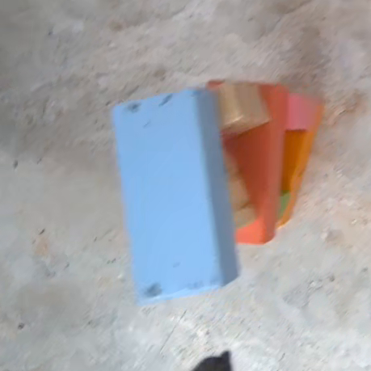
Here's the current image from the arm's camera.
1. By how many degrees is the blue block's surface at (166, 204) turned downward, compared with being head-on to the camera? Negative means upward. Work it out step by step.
Normal (right, down, forward): x=-0.47, y=0.09, z=-0.88
Result: 7
